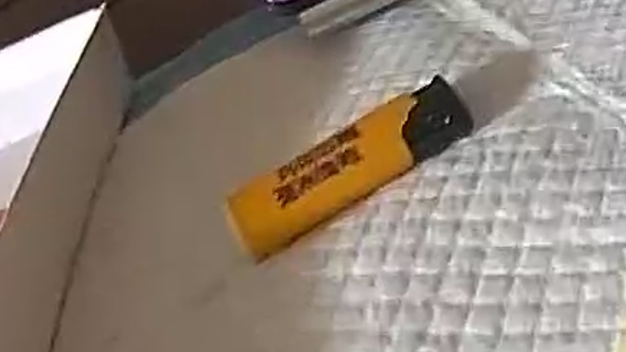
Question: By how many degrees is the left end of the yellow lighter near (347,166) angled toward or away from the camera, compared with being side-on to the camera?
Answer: 7 deg toward

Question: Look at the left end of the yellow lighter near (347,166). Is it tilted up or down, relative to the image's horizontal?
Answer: Down

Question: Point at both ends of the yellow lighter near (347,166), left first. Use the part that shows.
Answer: (236,235) and (461,99)

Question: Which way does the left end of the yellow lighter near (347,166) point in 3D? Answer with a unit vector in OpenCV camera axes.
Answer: x=-0.86, y=0.50, z=-0.08

